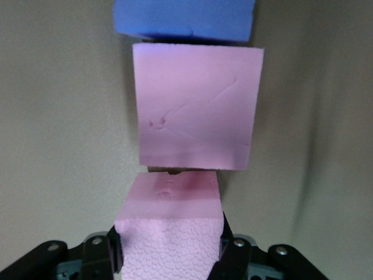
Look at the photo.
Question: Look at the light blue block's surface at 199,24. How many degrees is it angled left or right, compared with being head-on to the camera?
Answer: 3° right.

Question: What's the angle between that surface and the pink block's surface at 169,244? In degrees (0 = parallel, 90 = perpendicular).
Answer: 8°.

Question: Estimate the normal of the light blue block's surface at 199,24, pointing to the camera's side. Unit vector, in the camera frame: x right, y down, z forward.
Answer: [0.01, 0.35, -0.94]

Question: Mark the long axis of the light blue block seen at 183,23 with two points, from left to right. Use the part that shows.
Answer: 114,23 and 252,23

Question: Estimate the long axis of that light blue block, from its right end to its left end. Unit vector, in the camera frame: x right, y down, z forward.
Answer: [-1.00, 0.00, 0.01]

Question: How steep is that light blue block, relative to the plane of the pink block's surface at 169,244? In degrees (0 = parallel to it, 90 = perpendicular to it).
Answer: 3°.

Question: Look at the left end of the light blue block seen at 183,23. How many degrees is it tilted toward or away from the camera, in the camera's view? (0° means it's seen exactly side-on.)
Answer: 1° away.

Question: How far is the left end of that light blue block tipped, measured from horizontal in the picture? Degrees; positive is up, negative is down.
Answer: 0

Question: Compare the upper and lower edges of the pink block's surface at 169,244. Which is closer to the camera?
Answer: Upper.

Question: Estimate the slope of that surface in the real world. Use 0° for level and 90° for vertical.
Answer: 9°.

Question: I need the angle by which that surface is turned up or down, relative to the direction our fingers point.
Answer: 9° down.

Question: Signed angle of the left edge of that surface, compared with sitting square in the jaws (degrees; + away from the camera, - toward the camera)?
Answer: 3

